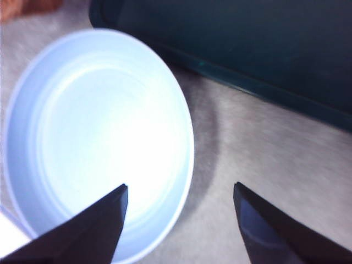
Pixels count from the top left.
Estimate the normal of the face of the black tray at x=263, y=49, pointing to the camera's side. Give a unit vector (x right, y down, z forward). x=-0.38, y=-0.04, z=-0.93
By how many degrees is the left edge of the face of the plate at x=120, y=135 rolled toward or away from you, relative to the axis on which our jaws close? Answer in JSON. {"direction": "away", "degrees": 21}
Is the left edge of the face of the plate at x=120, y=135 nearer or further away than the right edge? further away
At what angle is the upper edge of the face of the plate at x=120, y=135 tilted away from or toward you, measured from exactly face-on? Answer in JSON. {"direction": "away", "degrees": 1}
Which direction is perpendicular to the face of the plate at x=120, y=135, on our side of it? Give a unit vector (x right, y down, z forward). x=-0.37, y=-0.03, z=-0.93
